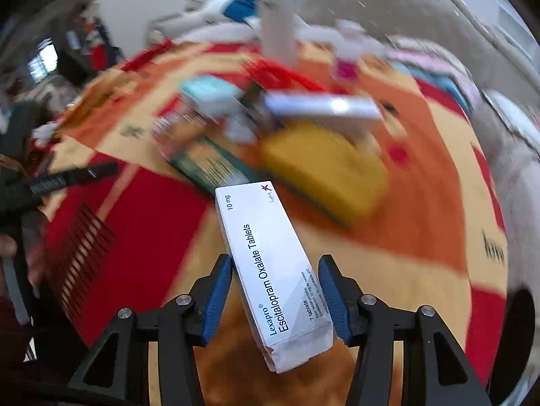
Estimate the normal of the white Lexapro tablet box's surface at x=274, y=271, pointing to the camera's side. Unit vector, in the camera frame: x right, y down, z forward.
(0.07, -0.63, -0.77)
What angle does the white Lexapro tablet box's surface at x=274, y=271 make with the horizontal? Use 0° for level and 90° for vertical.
11 degrees.
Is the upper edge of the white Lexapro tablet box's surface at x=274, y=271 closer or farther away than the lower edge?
Farther away.
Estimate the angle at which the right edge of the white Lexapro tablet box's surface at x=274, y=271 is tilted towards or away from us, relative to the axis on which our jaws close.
Away by 4 degrees.
